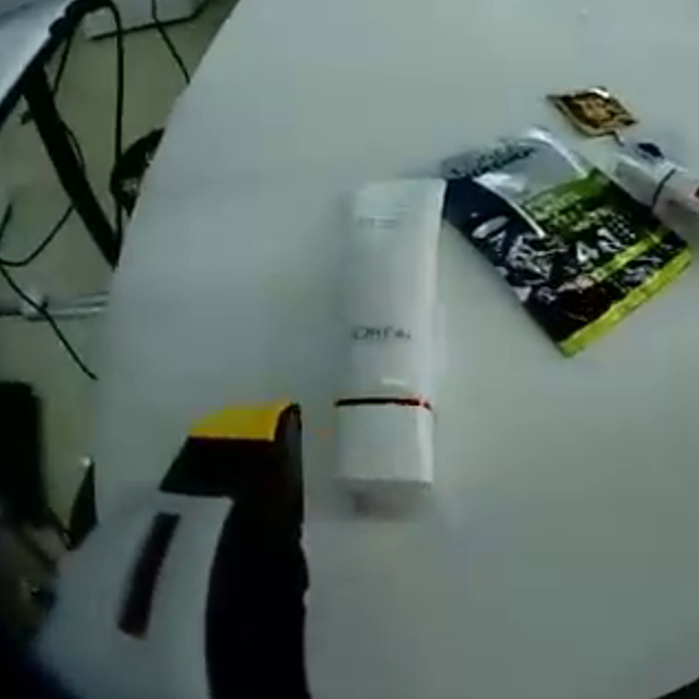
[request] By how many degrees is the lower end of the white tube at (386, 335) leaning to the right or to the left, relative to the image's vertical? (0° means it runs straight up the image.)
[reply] 2° to the left
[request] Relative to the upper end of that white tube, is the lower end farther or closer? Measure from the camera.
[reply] closer
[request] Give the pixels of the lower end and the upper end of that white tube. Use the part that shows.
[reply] (390, 497) and (399, 172)
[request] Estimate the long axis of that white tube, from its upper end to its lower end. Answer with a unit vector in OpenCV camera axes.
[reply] [-0.10, 0.82, -0.56]
